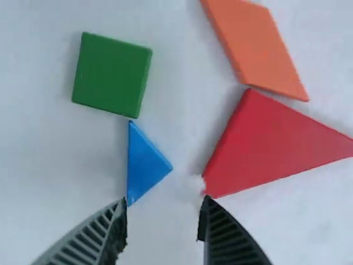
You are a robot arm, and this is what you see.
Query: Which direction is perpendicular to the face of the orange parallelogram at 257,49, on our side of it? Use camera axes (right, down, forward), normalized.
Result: [0.06, 0.11, -0.99]
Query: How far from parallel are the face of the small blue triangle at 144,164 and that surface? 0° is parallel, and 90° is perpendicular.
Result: 3 degrees.
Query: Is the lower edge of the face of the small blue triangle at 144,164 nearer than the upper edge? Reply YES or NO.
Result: NO
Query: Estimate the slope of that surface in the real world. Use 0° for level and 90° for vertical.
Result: 3 degrees.
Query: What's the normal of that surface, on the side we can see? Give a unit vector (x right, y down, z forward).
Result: [0.02, 0.15, -0.99]
